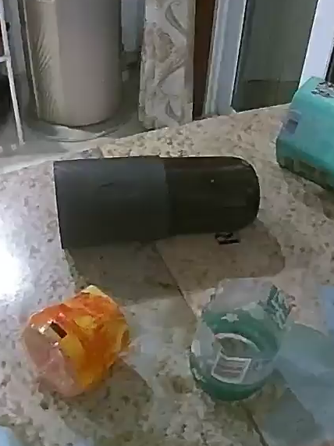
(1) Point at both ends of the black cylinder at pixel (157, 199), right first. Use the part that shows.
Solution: (259, 195) and (55, 205)
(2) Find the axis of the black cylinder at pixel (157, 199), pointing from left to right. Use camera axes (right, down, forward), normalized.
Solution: x=0.97, y=-0.06, z=0.25
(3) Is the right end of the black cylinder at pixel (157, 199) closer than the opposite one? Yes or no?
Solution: no
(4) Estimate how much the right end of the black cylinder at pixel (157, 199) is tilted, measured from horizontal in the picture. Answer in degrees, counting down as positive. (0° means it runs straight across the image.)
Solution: -3
